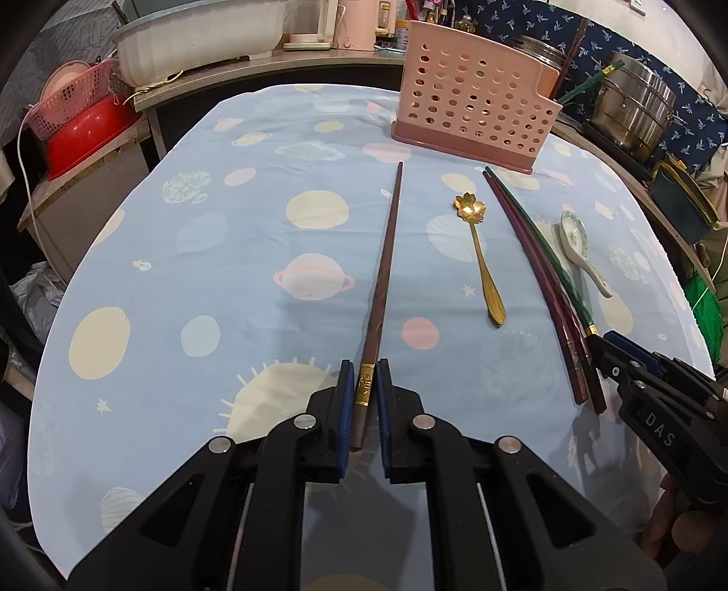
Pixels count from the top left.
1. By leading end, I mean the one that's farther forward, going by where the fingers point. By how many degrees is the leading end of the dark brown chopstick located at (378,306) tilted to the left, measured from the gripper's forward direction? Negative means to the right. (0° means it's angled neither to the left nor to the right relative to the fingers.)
-12
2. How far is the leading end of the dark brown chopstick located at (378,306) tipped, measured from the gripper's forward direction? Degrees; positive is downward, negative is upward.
-37
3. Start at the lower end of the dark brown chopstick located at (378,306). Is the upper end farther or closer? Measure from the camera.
farther
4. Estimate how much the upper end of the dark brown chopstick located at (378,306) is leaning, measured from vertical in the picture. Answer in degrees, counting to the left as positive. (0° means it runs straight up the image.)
-10
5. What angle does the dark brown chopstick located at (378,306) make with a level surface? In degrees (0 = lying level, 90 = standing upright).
2 degrees
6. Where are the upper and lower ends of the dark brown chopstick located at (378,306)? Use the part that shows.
(401,161) and (352,450)
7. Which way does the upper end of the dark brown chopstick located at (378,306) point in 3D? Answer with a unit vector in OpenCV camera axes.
x=0.17, y=-0.78, z=0.60
